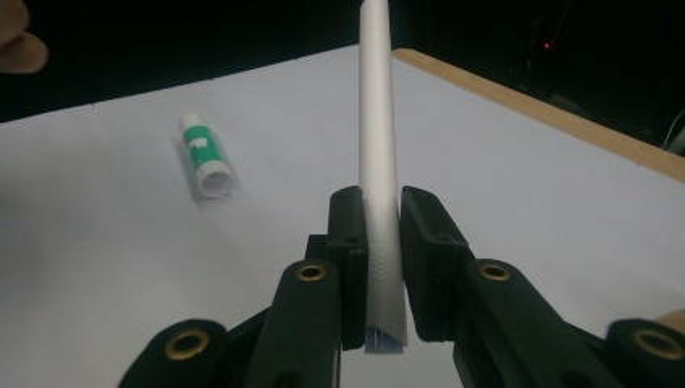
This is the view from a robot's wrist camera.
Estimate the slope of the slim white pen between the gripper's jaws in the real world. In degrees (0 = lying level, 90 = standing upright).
29 deg.
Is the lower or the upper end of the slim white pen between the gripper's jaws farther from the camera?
The upper end.
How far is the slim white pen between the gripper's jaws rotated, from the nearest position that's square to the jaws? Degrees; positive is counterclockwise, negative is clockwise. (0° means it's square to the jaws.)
1
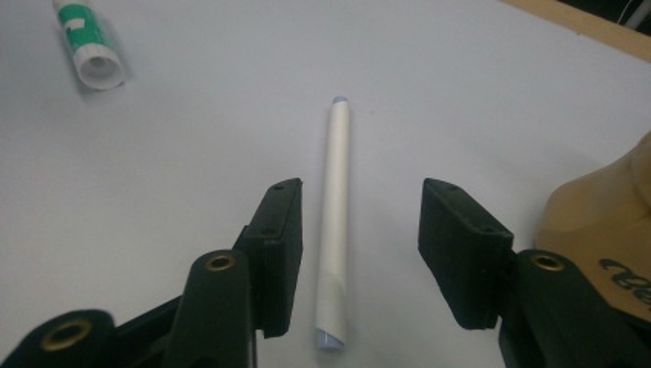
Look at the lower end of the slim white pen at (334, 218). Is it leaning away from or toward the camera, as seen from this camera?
Toward the camera.
